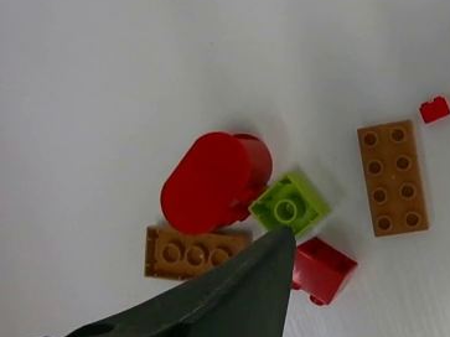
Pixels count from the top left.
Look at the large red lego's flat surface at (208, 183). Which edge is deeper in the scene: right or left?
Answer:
Left
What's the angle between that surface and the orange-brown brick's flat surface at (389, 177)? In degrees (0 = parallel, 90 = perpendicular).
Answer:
2°
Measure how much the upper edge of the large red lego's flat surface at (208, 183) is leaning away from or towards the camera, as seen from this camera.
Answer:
5° towards
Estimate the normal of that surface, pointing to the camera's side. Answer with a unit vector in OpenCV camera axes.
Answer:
(-0.45, 0.04, -0.89)
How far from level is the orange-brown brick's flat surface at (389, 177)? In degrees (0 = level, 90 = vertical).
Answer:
1°
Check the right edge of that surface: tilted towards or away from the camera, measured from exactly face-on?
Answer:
Towards
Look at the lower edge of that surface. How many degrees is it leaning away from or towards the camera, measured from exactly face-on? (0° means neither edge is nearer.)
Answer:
3° away
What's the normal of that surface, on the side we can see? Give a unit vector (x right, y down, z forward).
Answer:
(-0.49, 0.04, -0.87)
